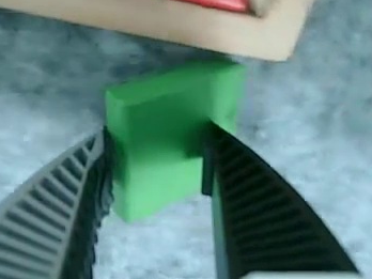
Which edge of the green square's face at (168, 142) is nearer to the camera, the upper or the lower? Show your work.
Normal (right, down, forward): x=0.57, y=0.51, z=-0.64
Result: the upper edge
